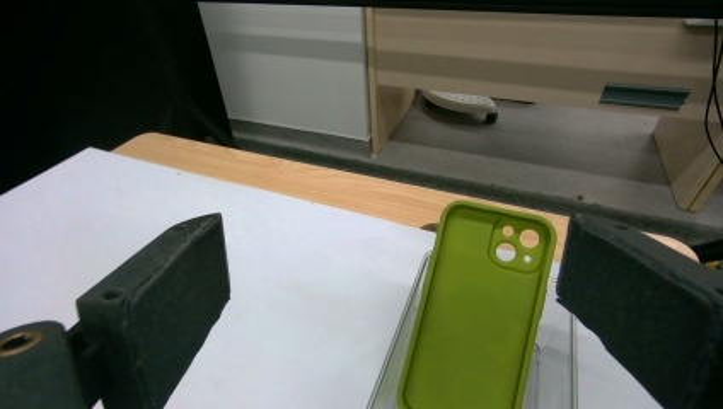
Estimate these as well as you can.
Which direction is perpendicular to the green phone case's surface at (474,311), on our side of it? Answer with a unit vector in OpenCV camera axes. [-0.25, -0.23, -0.94]
